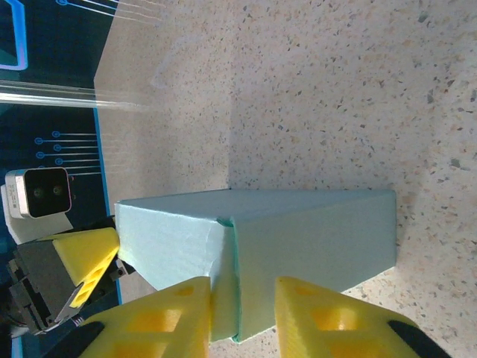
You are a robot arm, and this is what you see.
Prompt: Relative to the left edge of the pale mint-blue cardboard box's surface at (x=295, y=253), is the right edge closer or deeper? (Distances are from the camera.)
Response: Deeper

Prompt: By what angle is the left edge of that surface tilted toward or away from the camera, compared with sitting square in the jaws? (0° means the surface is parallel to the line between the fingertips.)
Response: Toward by 34 degrees

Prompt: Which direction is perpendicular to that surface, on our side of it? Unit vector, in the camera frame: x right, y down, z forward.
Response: (0.55, 0.03, -0.84)

